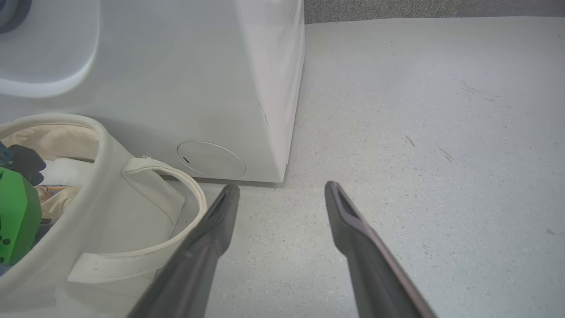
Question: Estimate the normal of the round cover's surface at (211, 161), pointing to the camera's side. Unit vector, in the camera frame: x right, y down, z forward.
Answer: (-0.13, 0.83, -0.55)

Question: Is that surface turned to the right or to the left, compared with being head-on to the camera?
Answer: Left.

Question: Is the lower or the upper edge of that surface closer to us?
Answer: Upper.

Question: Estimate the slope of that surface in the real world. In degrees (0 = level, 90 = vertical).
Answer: 90°.

